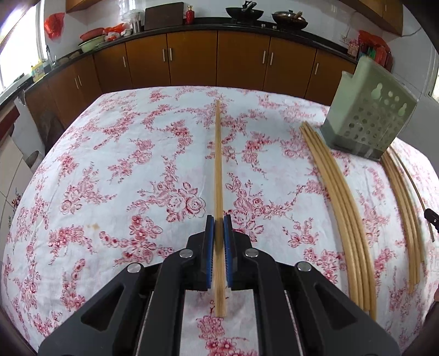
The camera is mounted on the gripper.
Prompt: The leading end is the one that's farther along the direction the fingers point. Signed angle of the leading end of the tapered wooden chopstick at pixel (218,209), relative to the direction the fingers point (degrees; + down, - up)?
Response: -38

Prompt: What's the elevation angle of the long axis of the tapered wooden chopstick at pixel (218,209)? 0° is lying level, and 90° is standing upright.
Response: 1°

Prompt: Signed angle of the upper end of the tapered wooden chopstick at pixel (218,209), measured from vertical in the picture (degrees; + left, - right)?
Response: 0

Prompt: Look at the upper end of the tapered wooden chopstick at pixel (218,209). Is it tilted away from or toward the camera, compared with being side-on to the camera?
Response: Away

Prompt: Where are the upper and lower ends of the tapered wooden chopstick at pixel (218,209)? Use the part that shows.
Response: (218,100) and (219,317)

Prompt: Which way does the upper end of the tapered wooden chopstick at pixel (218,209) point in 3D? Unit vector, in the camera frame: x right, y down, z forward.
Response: [-0.01, -0.80, 0.59]

